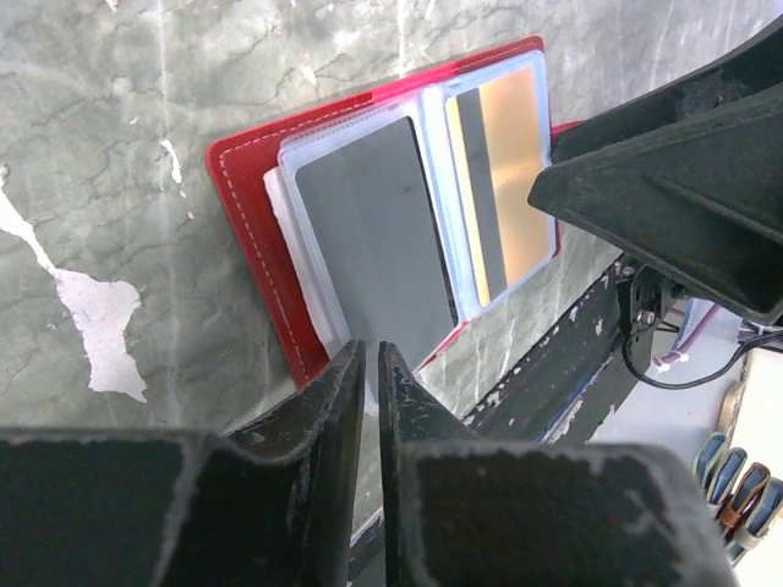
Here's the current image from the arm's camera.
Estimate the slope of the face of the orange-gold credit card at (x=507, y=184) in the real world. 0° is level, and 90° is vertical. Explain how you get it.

Normal (right, down, forward): [0.67, 0.20, -0.72]
Up: [0.67, 0.20, -0.71]
Result: 0 degrees.

